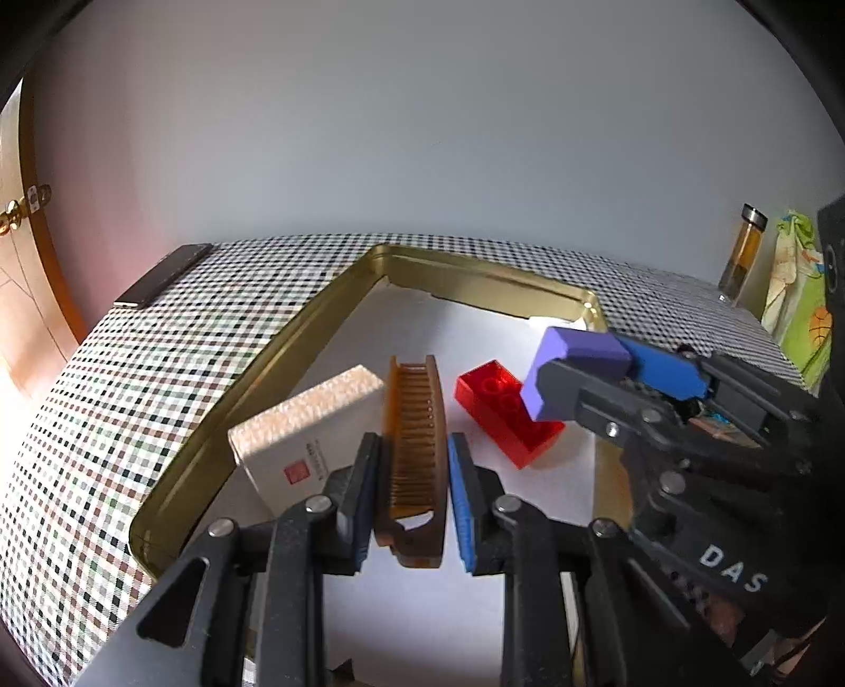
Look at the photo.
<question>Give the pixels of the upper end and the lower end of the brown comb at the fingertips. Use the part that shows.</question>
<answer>(414, 355) and (409, 567)</answer>
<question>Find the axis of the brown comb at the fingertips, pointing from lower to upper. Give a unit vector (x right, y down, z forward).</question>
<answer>x=0.00, y=-0.63, z=0.78</answer>
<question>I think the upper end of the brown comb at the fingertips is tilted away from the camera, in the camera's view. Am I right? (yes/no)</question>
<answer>Yes.</answer>
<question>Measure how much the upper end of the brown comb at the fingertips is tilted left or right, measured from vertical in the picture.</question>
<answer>1 deg right.</answer>
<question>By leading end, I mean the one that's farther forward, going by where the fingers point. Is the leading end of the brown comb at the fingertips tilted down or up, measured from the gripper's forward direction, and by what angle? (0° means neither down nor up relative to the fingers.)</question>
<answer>27 deg up.</answer>
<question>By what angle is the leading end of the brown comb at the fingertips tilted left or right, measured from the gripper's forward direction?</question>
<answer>1 deg right.</answer>
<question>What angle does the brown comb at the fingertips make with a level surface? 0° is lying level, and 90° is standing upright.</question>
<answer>0 deg.</answer>
